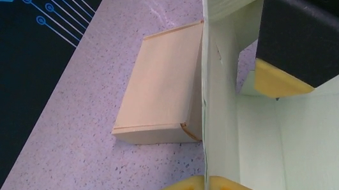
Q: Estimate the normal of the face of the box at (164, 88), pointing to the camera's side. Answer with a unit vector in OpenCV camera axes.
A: x=-0.53, y=-0.49, z=-0.69
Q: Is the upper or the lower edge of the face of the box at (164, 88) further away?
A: Upper.
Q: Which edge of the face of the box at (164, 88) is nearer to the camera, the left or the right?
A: Right.
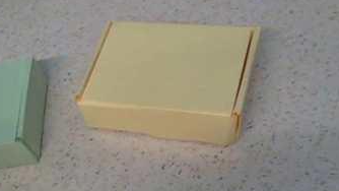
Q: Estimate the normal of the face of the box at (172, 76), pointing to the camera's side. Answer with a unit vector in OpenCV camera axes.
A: x=-0.16, y=-0.60, z=-0.78
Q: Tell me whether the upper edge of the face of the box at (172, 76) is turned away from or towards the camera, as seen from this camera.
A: Away.
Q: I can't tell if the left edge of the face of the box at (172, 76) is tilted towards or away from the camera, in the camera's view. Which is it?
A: Away.
